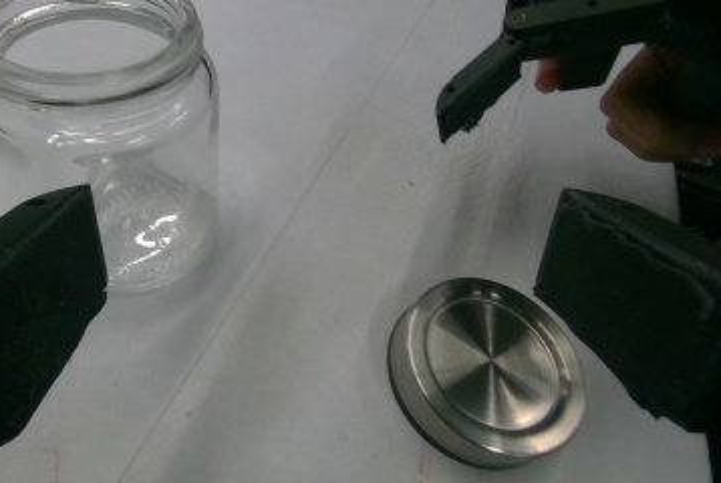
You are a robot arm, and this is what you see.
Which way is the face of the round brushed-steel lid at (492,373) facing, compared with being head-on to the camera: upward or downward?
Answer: Up.
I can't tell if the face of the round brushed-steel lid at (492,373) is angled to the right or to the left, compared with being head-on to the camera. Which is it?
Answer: Right.
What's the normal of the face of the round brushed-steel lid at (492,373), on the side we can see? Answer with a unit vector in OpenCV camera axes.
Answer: [0.26, -0.57, -0.78]
